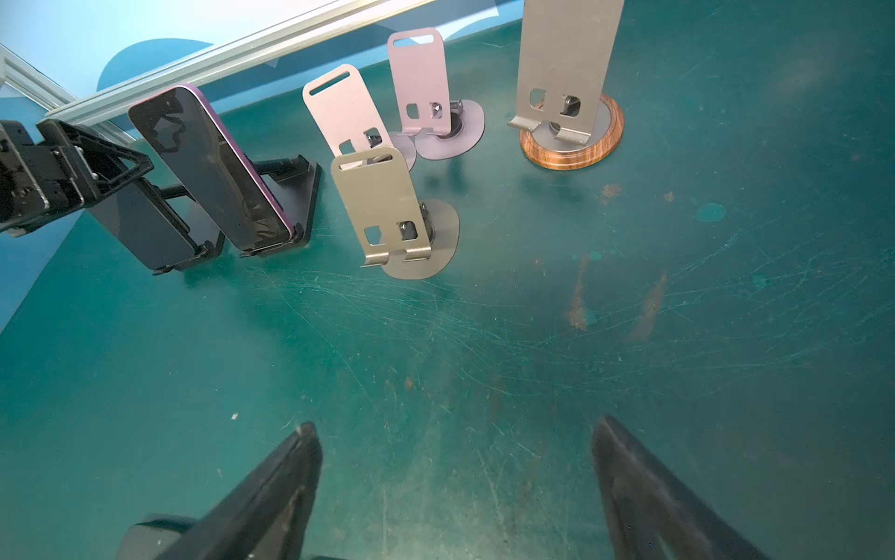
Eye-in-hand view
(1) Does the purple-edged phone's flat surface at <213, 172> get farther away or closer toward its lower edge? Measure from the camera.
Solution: Farther away
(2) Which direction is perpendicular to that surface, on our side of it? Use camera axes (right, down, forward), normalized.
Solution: (-0.06, 0.66, -0.75)
